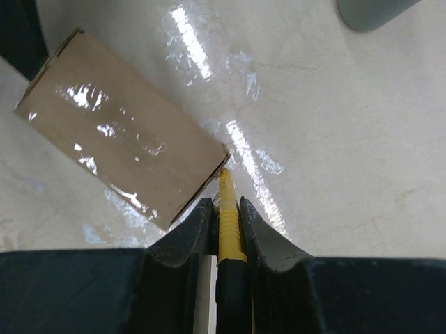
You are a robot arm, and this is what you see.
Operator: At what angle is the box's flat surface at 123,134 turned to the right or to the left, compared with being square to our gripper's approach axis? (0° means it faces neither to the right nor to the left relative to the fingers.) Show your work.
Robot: Normal (right, down, forward): (0.04, 0.09, -0.99)
Fingers: (0.01, -0.76, 0.65)
Result: 5 degrees right
